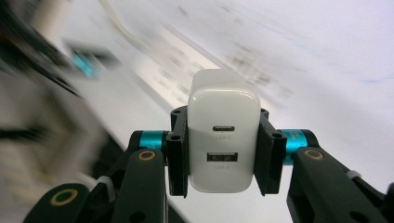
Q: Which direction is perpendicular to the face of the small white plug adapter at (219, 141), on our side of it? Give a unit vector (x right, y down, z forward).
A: (-0.02, 0.30, -0.95)
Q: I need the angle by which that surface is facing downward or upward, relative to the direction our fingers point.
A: 0 degrees
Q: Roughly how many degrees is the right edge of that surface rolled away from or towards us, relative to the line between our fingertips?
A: towards us by 1 degree
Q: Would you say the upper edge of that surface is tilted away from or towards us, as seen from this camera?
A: towards us
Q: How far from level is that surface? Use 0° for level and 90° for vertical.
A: 31 degrees
